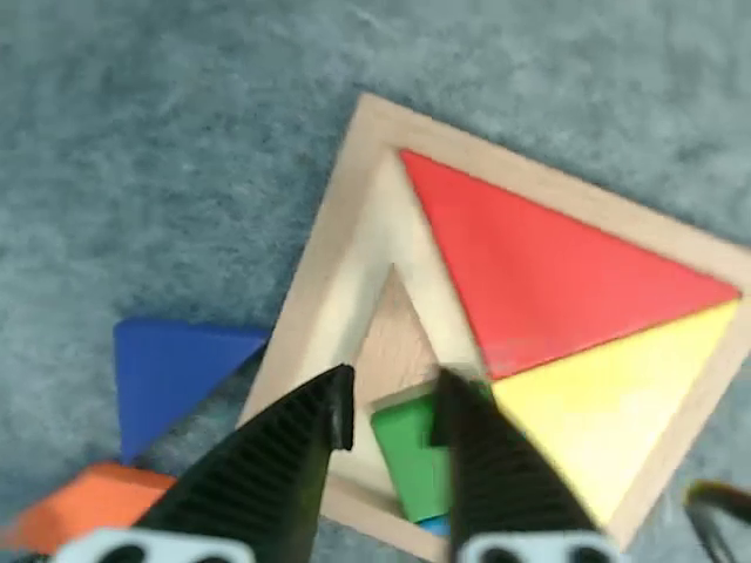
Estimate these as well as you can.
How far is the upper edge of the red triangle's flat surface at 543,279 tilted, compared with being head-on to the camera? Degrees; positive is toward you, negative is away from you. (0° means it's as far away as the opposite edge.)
11

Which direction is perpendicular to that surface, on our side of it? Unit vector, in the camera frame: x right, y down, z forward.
x=-0.12, y=0.19, z=-0.97

